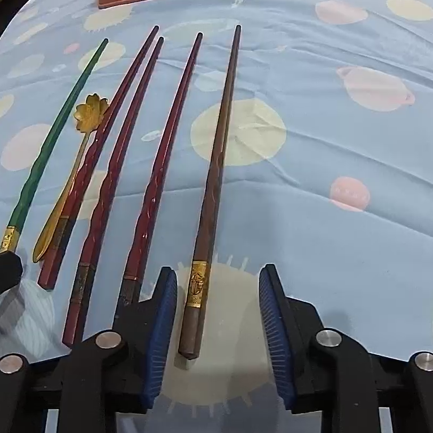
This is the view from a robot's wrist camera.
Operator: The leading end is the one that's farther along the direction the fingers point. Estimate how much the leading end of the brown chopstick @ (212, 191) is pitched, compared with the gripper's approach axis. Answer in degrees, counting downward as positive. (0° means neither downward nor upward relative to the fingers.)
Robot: -42
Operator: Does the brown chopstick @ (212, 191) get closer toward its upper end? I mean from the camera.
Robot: Nope
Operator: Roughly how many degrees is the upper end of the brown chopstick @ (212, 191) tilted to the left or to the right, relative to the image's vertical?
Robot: To the right by 9 degrees
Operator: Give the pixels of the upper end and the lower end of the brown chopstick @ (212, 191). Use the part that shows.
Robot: (238, 25) and (187, 358)
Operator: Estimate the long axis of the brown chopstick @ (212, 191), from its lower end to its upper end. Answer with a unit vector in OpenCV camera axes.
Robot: (0.12, -0.86, 0.49)
